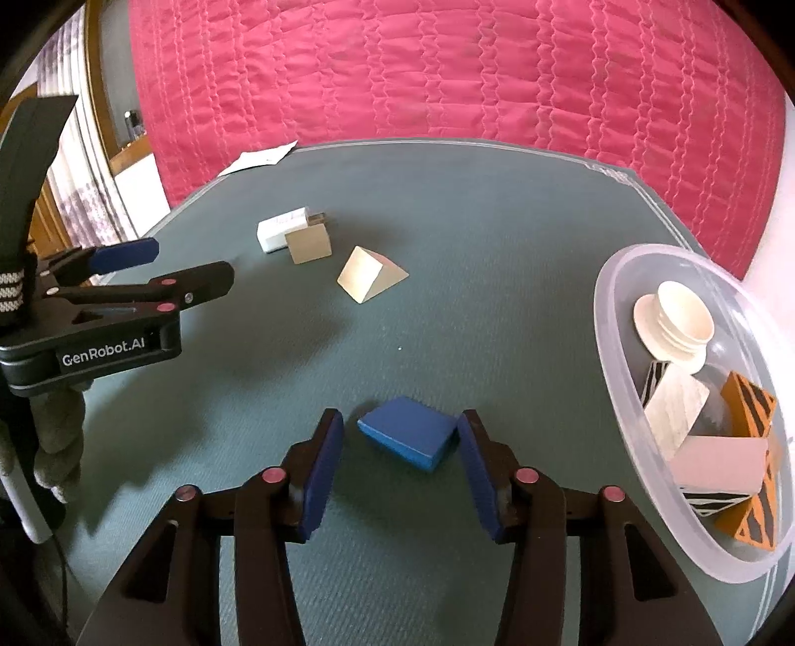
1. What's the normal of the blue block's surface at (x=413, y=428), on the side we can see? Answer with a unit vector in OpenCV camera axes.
x=-0.01, y=-0.88, z=-0.48
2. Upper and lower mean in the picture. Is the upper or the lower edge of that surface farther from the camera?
The upper edge
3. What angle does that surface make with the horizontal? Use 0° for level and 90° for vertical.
19 deg
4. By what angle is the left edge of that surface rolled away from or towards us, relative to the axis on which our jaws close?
1 deg away from us
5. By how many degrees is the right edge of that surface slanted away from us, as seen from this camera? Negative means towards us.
2
